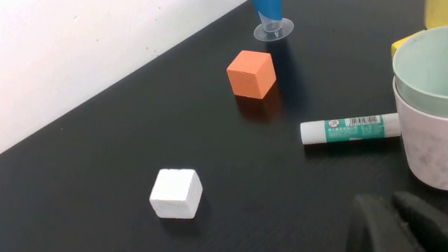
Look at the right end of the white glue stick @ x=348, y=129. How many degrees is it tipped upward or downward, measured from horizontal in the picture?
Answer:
Up by 6 degrees
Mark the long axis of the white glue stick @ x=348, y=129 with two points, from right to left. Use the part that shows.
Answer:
x=399, y=124 and x=301, y=134
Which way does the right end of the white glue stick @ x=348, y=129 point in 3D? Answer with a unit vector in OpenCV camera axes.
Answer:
[0.94, -0.12, -0.31]
